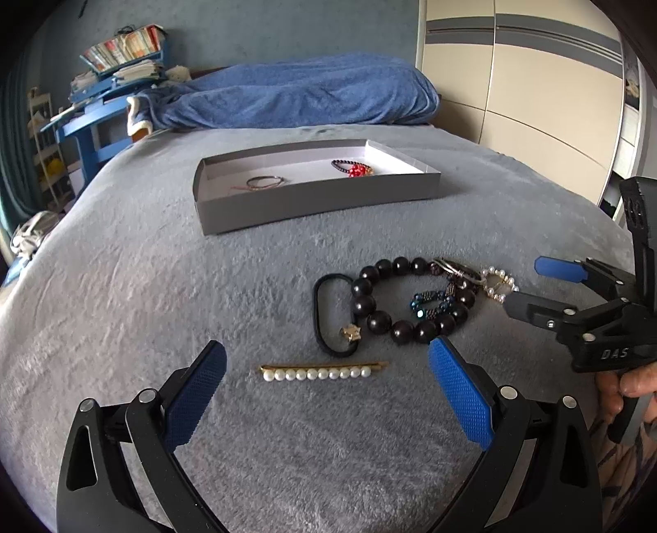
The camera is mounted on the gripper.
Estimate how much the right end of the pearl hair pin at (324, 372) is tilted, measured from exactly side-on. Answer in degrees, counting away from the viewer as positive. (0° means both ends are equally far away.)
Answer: 3
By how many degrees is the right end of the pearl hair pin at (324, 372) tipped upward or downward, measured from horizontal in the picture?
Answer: Upward by 3°.
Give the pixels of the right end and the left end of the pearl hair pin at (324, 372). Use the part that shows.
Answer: (388, 367) and (259, 373)
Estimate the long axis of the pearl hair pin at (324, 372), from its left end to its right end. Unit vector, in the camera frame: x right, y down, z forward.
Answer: [1.00, -0.02, 0.08]
